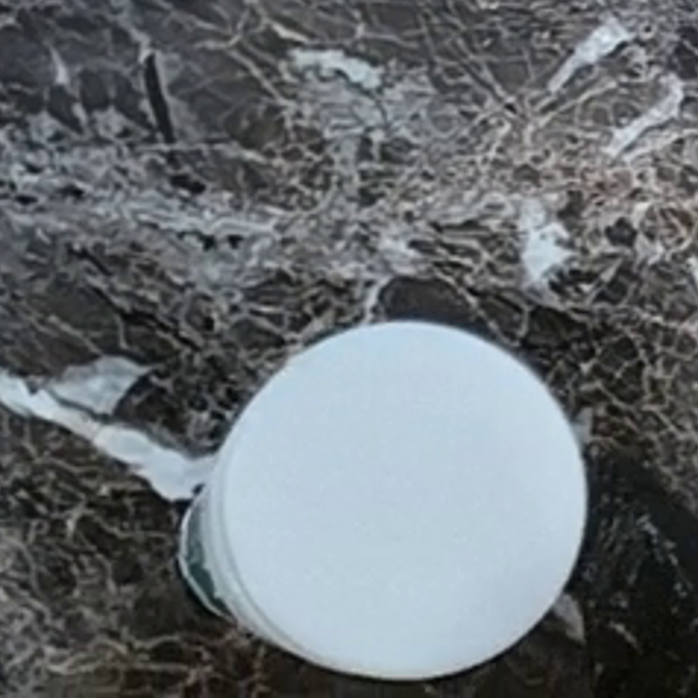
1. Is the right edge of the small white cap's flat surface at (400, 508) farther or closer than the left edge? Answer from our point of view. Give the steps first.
Normal (right, down, forward): [0.23, -0.15, -0.96]
Result: farther
